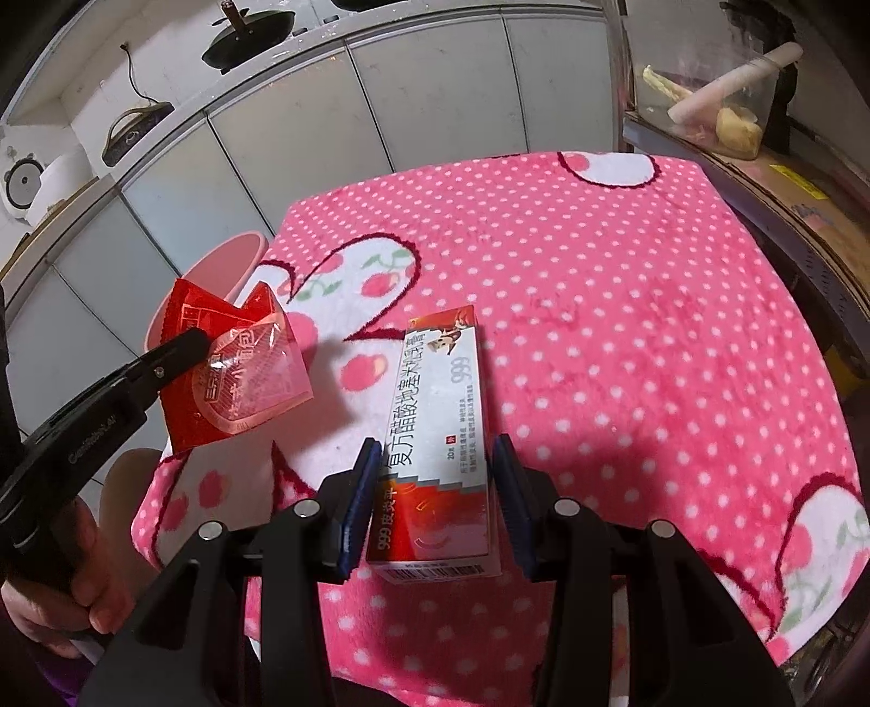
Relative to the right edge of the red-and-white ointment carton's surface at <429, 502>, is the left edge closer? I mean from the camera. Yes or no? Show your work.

Normal (right, down, forward): (-0.27, -0.73, -0.63)
Result: No.

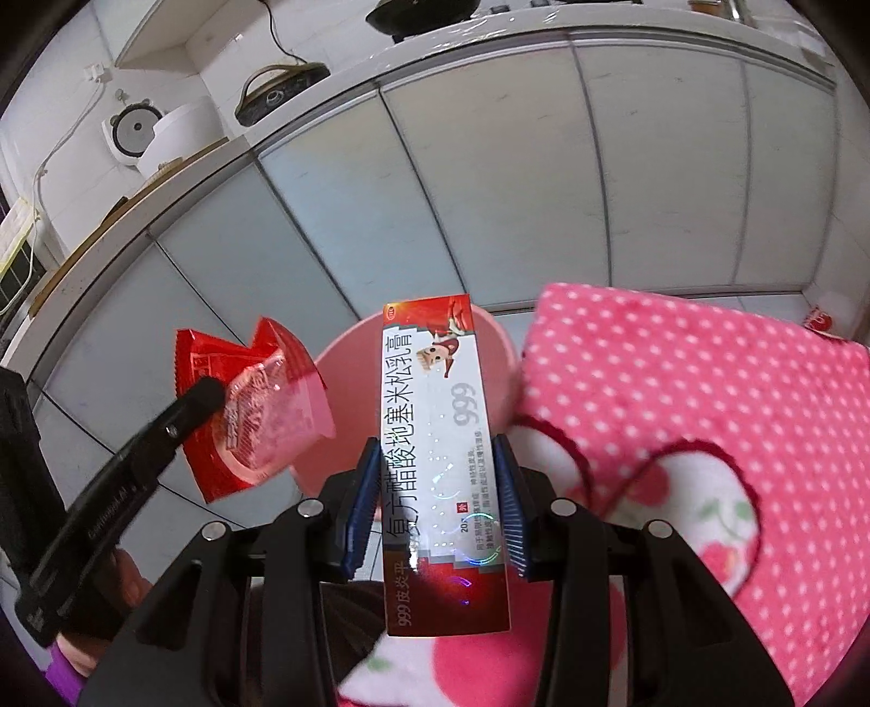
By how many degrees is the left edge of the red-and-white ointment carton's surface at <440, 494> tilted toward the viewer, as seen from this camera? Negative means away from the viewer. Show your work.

Normal (right, down, forward): (-0.09, -0.54, -0.84)
Result: -4

